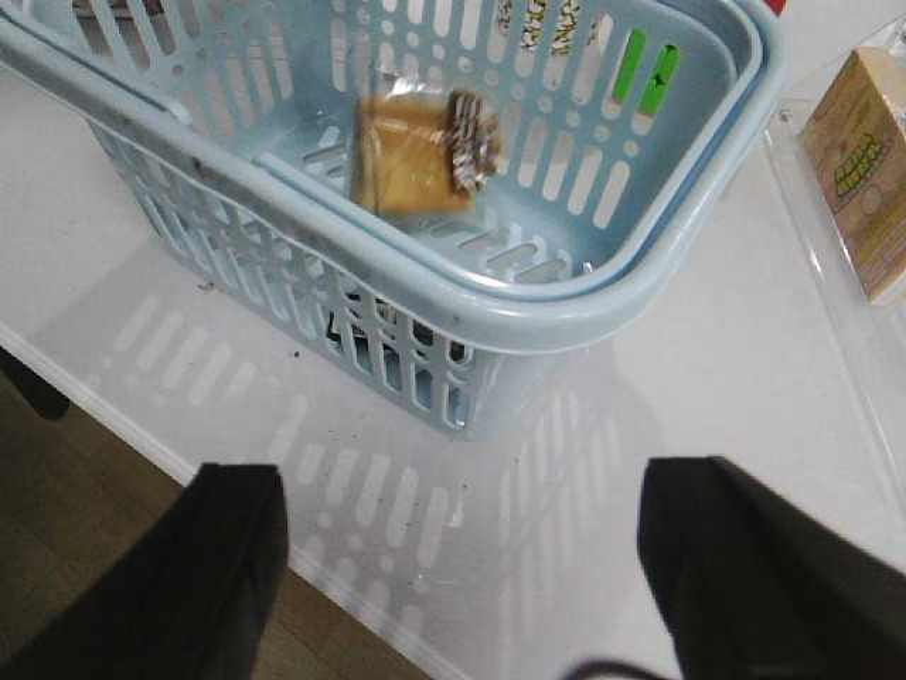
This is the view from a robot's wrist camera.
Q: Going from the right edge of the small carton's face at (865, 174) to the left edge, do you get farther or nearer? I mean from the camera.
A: farther
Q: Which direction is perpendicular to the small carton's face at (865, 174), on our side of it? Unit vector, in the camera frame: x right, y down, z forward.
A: x=-0.99, y=-0.03, z=-0.11
